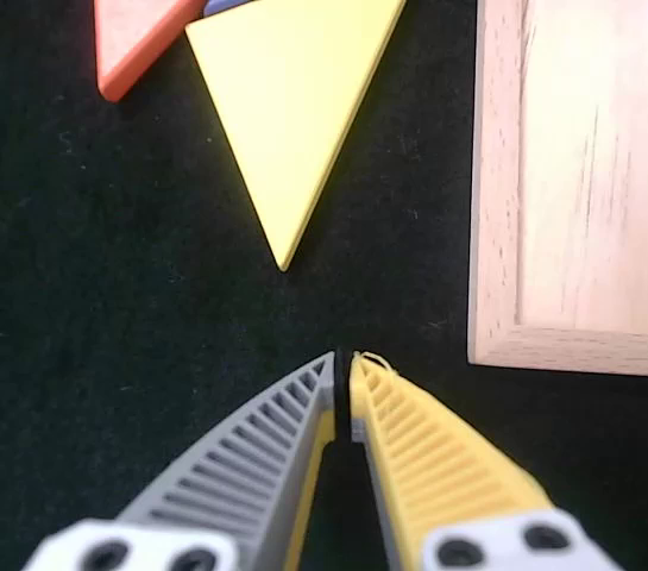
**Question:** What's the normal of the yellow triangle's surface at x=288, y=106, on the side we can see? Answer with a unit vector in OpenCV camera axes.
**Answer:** (-0.06, -0.12, -0.99)

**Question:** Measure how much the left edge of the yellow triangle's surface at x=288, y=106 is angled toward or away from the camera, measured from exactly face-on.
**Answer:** Away from the camera by 7 degrees.

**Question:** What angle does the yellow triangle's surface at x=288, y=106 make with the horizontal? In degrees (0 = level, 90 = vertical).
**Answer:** 1 degree.

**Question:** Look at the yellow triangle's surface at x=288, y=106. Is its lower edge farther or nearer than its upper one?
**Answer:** Nearer.

